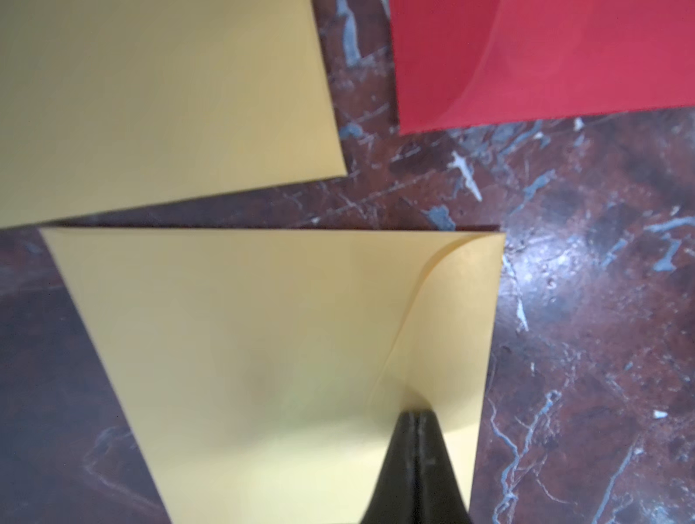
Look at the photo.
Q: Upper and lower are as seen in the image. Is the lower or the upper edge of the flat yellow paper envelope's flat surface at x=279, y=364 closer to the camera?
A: Upper
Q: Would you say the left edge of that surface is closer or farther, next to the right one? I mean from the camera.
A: Farther
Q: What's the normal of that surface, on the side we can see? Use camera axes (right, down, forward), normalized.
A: [-0.16, 0.37, -0.91]
